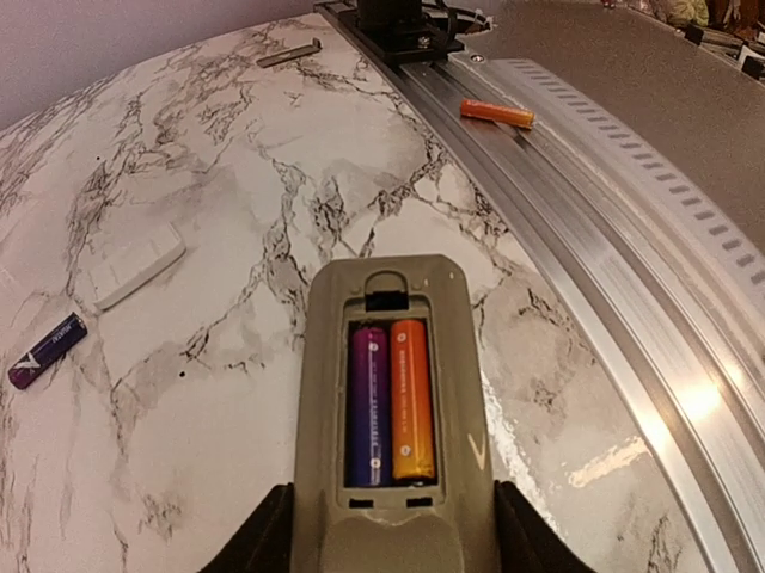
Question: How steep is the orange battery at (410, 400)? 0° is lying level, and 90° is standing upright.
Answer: 0 deg.

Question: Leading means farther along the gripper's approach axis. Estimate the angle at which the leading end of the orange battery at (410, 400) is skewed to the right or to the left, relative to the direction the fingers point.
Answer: 0 deg.

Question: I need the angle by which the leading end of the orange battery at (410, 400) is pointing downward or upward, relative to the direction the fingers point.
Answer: 28 deg up.

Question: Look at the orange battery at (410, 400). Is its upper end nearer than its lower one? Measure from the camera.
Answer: No.

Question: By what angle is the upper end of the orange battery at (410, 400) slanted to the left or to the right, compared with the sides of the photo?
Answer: 2 deg left.

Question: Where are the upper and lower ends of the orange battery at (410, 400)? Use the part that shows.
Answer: (408, 320) and (413, 481)

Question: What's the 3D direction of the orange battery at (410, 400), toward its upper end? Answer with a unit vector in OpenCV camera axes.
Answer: x=0.01, y=-0.77, z=0.63

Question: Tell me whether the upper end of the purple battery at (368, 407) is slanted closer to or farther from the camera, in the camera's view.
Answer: Farther.

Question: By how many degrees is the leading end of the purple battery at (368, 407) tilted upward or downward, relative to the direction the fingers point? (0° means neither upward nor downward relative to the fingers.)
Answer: 30 deg up.

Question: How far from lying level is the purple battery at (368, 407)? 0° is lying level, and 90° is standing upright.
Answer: 1 deg.

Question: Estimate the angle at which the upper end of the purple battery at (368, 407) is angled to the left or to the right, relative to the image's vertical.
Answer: 0 deg.

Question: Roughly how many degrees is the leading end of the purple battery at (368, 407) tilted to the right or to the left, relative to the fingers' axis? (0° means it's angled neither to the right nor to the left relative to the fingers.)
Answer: 1 deg left.

